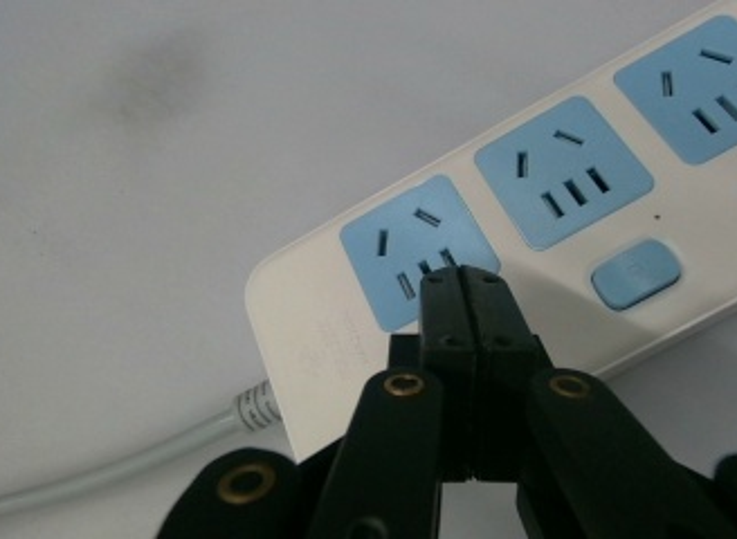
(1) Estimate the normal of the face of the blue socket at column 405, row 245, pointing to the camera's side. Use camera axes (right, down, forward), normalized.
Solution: x=-0.34, y=-0.33, z=-0.88
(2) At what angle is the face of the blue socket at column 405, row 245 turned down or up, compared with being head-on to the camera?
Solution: 23 degrees up
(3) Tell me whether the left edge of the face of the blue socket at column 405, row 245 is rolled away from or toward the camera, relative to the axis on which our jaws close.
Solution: away
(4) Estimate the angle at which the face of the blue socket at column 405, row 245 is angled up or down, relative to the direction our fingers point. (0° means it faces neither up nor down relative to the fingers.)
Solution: 38 degrees up
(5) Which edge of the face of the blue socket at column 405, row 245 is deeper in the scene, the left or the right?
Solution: left
